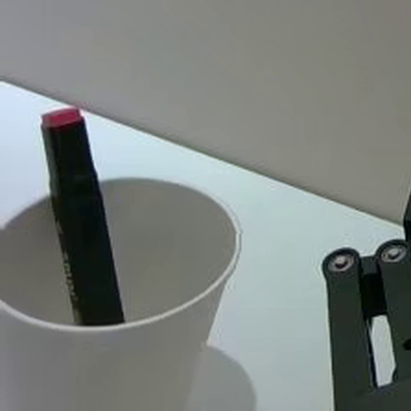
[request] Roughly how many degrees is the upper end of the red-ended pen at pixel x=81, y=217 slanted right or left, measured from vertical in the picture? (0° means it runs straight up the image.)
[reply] 10° left
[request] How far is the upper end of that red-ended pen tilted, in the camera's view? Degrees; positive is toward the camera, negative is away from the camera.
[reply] 15
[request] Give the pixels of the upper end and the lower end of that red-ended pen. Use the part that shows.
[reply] x=61, y=109 and x=101, y=330
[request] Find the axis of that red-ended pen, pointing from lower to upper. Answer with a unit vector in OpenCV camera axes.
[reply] x=-0.21, y=-0.94, z=-0.28
